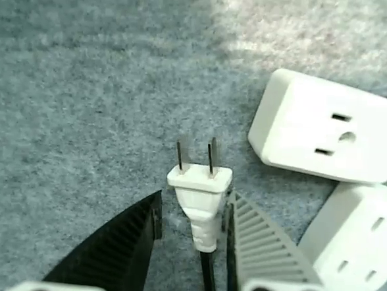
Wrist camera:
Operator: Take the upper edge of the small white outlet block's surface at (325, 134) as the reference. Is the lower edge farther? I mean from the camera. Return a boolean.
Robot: True
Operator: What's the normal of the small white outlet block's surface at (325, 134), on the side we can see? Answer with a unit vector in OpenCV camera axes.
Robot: (0.03, 0.34, -0.94)
